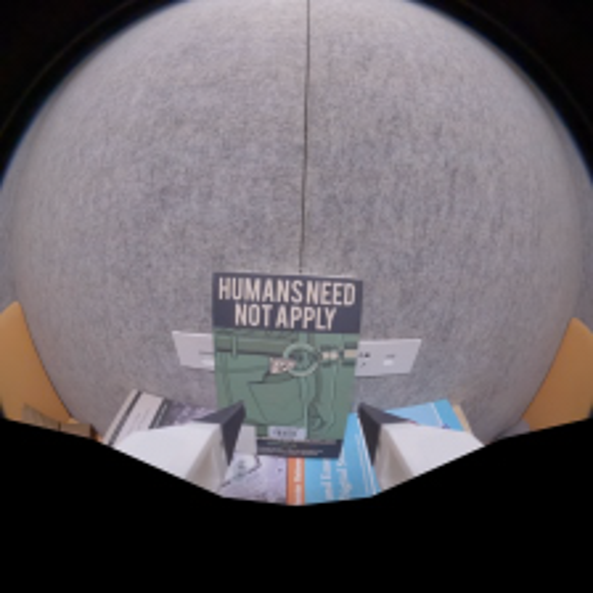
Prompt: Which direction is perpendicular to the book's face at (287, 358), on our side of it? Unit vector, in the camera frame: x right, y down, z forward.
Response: [-0.03, 0.10, -0.99]

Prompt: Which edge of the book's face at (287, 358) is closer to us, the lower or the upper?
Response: Upper.

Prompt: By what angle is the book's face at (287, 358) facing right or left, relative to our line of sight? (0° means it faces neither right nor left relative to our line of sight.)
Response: 4° left.

